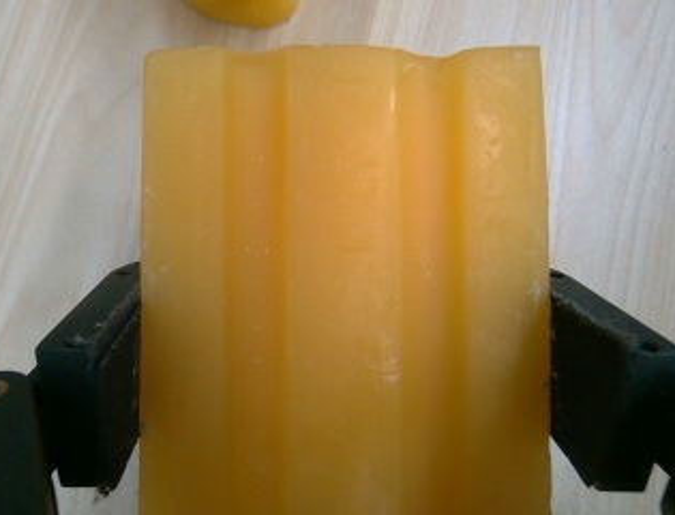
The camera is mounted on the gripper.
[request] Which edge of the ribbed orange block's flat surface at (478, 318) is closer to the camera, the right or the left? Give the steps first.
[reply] Normal (right, down, forward): (0.08, -0.05, -1.00)
Result: the left edge
